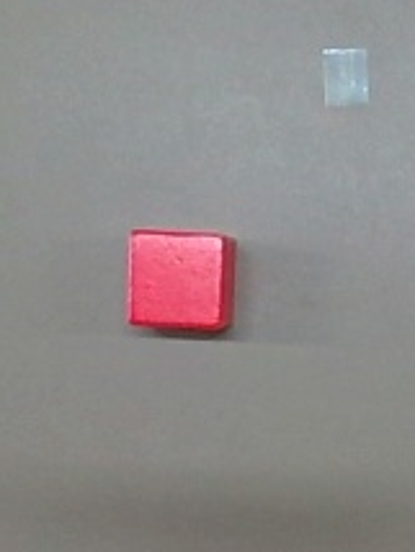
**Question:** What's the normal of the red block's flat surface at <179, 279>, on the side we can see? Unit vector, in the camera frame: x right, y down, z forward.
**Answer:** [-0.16, 0.03, -0.99]

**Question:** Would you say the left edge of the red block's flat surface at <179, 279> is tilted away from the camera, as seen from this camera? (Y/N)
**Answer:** Y

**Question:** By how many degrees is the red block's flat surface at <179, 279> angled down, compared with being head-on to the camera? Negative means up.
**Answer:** 2

